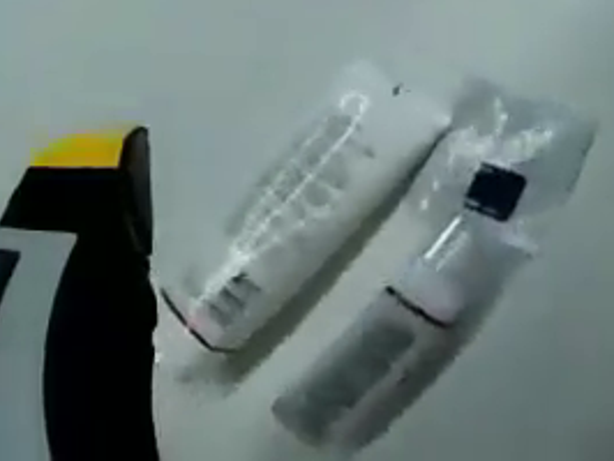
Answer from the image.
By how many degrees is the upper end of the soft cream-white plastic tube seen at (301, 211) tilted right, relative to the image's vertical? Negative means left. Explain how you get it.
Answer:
Ends: upper (406, 79); lower (193, 334)
Result: 40
